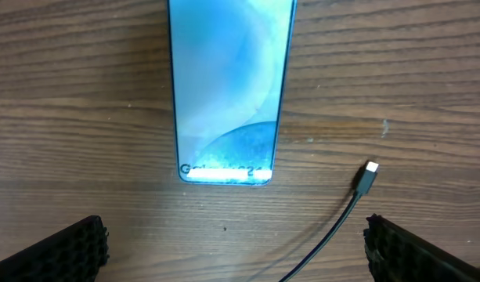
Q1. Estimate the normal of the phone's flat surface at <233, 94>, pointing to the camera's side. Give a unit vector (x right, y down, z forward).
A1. (0.03, 0.47, -0.88)

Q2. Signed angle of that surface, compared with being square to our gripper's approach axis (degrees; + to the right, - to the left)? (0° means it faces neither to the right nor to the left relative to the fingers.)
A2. 0

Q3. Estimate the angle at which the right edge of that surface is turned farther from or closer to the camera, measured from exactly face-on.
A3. Farther by 1°

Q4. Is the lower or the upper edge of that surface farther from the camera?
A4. Lower

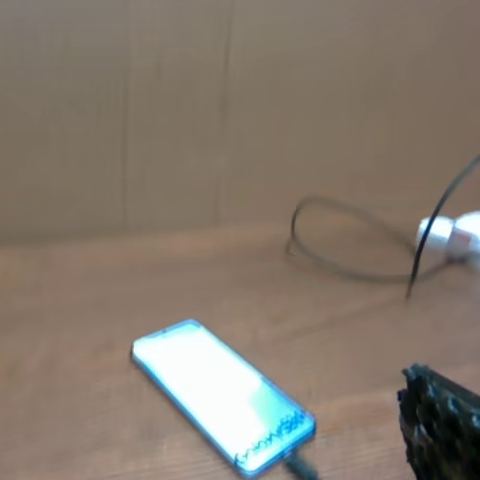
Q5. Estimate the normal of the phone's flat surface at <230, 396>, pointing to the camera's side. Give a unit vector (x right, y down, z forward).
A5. (0.09, -0.90, -0.42)

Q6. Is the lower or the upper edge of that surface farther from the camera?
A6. Upper

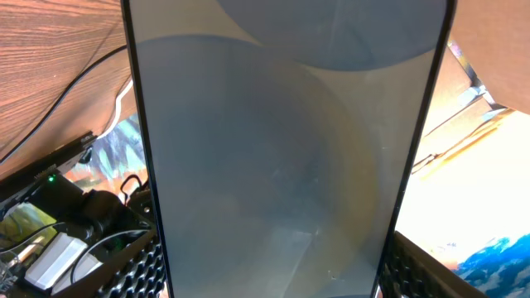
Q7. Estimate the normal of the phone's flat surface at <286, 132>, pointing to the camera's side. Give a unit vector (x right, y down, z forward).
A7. (-0.02, 0.34, -0.94)

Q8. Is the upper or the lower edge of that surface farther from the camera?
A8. Lower

